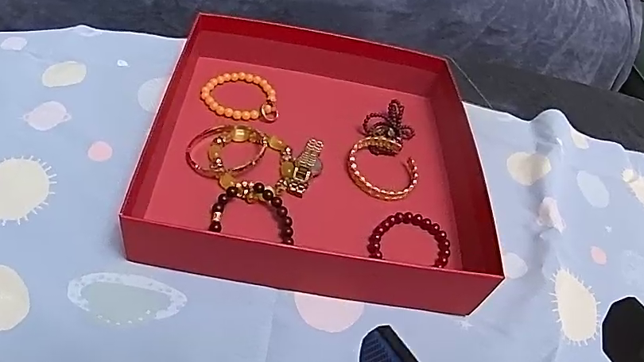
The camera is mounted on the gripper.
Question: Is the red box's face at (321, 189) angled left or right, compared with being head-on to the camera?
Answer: right

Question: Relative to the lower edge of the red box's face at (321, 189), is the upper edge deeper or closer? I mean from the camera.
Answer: deeper

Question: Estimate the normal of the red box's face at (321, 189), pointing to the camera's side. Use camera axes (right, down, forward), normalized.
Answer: [0.22, -0.66, -0.72]

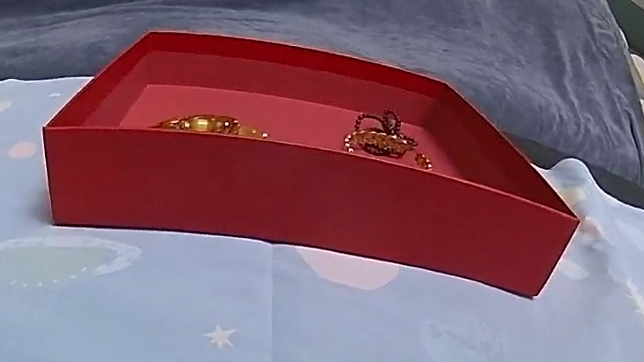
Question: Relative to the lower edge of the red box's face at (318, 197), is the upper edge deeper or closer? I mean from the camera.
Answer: closer

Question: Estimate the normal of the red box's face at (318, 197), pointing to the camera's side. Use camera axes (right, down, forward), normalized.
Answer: [0.07, 0.45, -0.89]

